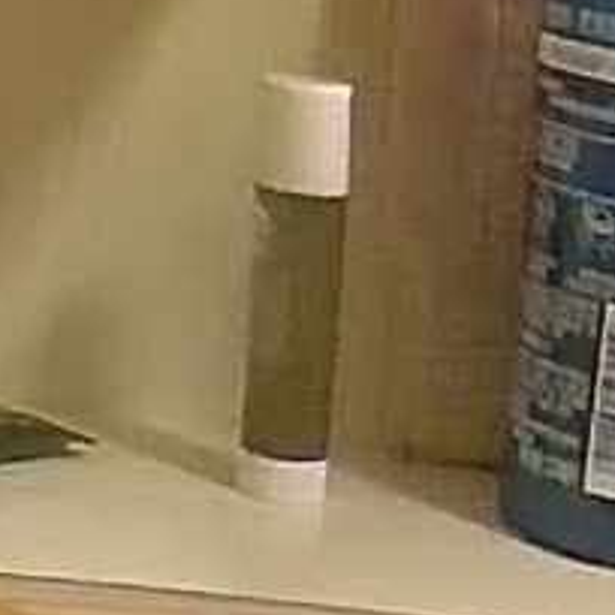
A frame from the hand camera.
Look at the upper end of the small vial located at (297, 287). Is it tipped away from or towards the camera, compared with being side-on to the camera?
towards the camera
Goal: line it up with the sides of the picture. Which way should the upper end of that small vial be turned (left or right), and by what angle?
turn it 3 degrees left
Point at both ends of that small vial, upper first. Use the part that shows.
(305, 76) and (282, 499)
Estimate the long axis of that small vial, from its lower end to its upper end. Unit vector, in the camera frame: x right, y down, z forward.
(0.09, -0.98, -0.20)
